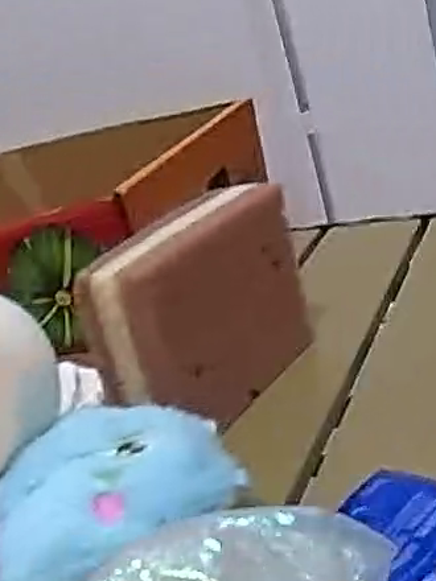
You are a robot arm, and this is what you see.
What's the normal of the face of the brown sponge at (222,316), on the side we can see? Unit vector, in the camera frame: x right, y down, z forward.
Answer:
[0.80, -0.01, -0.59]
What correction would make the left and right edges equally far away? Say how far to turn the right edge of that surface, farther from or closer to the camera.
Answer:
turn it 54° closer to the camera
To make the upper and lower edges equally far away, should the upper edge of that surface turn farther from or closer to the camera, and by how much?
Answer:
0°
